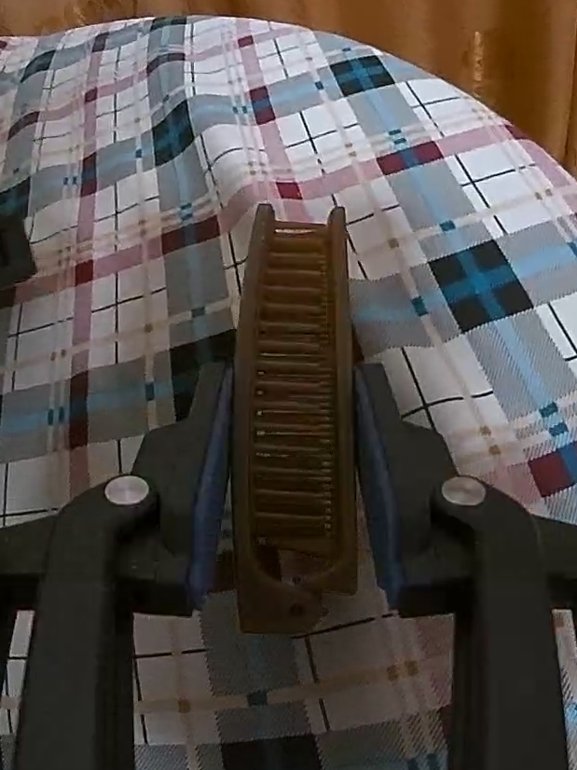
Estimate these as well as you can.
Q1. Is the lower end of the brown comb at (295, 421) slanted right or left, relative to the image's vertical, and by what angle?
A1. left by 1 degree

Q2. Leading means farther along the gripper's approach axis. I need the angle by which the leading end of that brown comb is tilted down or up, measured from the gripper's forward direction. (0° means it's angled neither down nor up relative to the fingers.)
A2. up by 41 degrees

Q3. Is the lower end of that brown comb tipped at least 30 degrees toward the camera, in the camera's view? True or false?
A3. false

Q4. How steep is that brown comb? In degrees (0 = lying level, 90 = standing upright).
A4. 6 degrees

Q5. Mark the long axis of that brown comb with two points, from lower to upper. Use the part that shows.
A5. (291, 634) and (297, 205)

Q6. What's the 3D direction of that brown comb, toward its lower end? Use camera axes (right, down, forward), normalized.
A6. x=-0.02, y=0.94, z=-0.33

